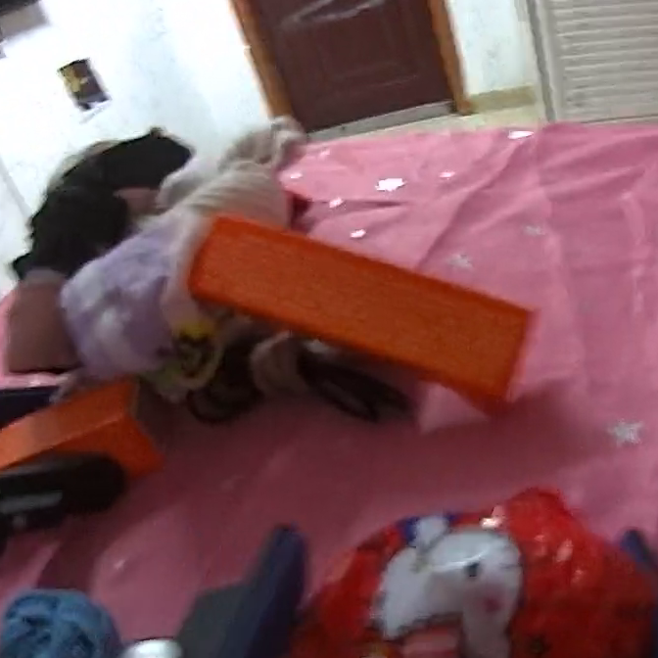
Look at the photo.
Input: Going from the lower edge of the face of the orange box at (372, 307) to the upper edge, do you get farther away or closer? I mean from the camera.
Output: farther away
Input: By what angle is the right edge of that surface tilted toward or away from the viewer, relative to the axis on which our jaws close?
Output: away by 3°
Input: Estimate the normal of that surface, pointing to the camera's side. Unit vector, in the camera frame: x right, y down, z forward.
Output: [-0.16, -0.30, -0.94]
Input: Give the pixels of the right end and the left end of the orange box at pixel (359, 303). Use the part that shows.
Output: (522, 360) and (195, 250)
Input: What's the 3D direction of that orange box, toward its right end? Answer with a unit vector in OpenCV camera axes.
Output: [0.91, 0.32, -0.25]
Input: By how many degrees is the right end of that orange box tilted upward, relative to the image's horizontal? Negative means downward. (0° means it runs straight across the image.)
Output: -19
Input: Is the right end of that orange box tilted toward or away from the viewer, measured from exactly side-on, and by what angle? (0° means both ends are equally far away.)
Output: toward by 14°
